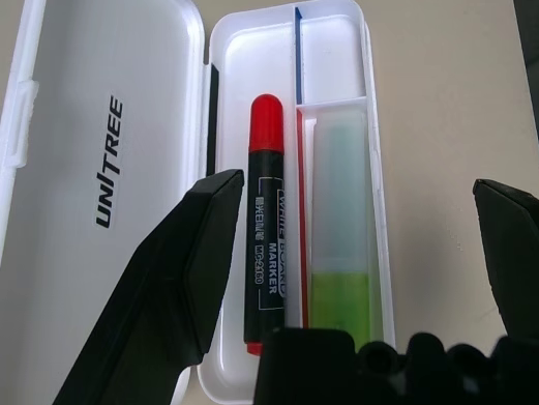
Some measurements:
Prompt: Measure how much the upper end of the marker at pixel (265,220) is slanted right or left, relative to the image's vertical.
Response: Right by 1 degree.

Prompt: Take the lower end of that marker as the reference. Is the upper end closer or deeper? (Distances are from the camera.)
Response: Deeper.

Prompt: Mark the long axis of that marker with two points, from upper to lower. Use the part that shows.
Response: (267,94) and (264,354)

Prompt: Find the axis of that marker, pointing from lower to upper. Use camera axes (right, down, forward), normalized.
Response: x=0.00, y=-0.97, z=0.23

